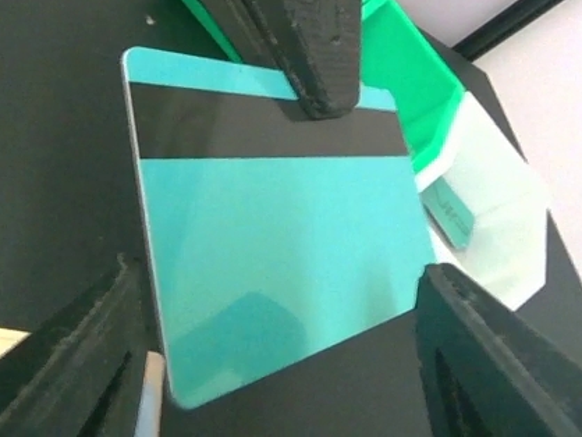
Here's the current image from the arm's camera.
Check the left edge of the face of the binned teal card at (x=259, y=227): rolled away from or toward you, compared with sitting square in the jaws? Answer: toward me
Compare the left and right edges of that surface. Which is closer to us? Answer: the left edge
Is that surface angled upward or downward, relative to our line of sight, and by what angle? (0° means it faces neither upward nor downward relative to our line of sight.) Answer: 14 degrees upward
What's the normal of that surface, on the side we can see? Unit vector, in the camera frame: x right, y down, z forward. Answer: x=0.72, y=-0.20, z=-0.67
